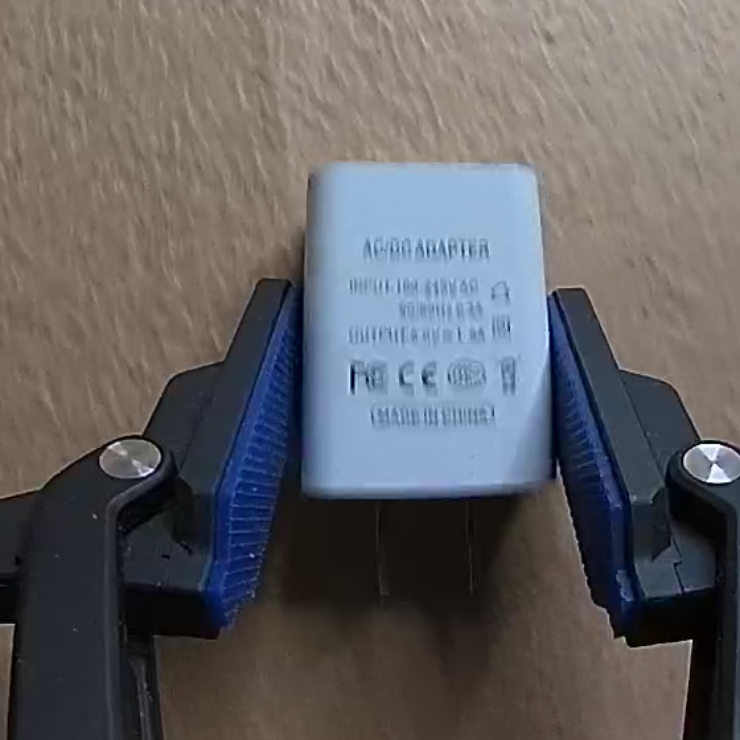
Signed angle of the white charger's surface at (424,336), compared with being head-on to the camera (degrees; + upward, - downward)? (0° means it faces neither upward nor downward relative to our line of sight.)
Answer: 6
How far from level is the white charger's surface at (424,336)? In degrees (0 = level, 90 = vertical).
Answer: 0 degrees
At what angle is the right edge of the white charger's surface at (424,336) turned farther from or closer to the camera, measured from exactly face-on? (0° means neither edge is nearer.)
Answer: 6 degrees farther
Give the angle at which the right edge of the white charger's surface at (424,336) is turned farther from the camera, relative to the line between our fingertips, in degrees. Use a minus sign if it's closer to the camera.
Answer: 5
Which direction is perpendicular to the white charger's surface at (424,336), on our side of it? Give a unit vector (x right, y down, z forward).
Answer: (0.04, -0.07, -1.00)
